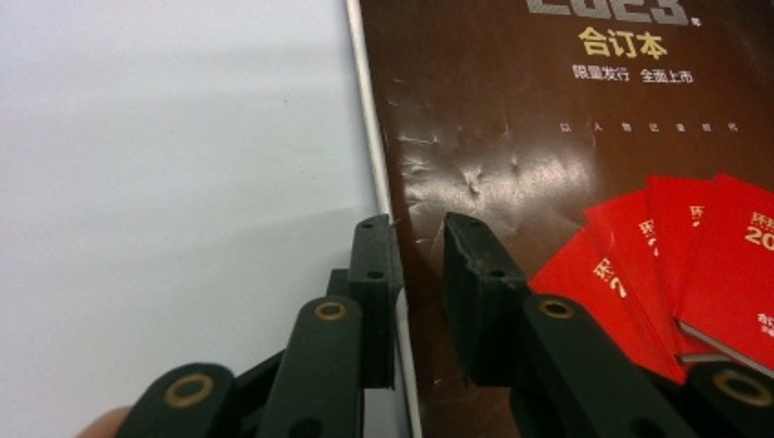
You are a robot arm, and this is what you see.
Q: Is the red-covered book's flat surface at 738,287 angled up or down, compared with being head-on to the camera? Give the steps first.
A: Normal (right, down, forward): (0.13, -0.33, -0.94)
Result: up
